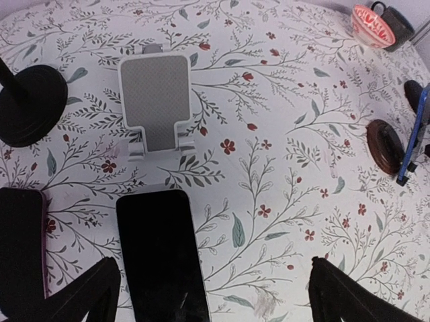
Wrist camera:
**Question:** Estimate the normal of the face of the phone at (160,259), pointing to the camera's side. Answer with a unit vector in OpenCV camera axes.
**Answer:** (0.19, -0.27, -0.94)

